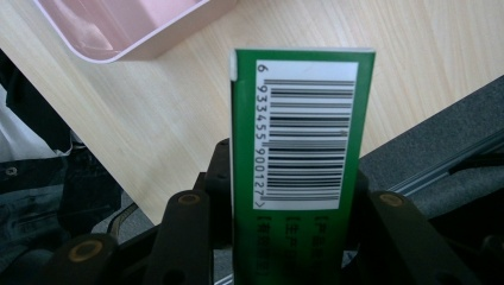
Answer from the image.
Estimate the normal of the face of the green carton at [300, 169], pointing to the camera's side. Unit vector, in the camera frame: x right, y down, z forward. x=0.03, y=0.31, z=-0.95
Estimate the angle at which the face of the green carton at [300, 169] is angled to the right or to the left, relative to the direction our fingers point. right by 1°
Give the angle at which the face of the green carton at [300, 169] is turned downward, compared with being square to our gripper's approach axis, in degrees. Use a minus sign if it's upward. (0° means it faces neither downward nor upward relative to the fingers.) 0
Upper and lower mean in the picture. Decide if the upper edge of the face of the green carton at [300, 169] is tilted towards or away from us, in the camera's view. towards
